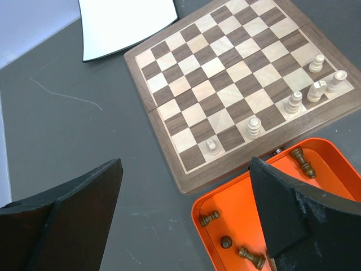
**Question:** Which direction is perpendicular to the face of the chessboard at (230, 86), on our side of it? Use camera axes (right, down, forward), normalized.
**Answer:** (-0.29, -0.30, -0.91)

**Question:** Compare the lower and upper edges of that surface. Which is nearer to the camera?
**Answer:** the lower edge

